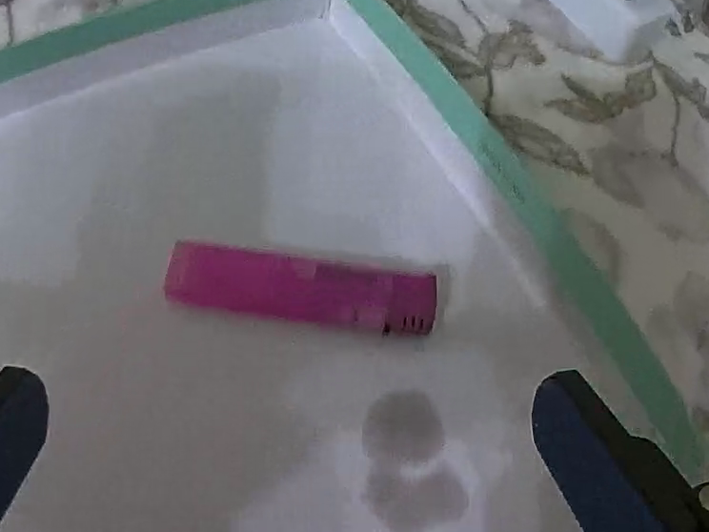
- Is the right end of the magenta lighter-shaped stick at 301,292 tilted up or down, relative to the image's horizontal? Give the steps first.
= Ends: right 437,311; left 166,269
Result: down
